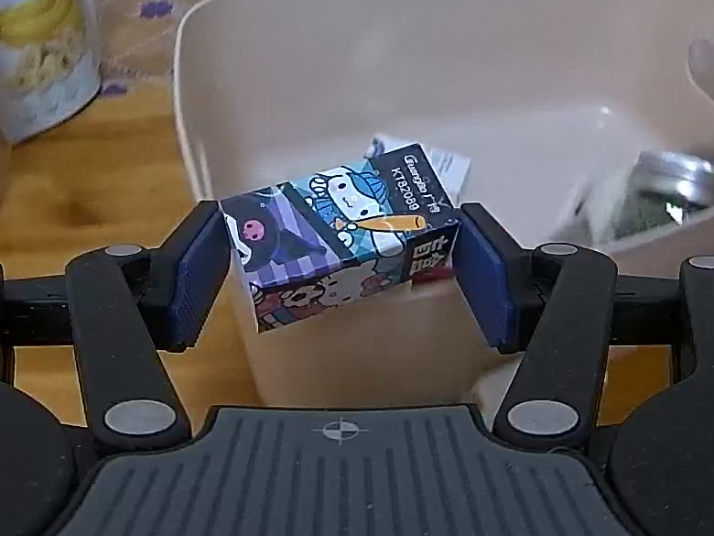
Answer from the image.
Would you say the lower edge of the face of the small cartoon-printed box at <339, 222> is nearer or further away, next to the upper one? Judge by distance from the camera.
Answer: Nearer.
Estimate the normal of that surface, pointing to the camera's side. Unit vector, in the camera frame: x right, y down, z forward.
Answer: x=0.07, y=-0.39, z=-0.92
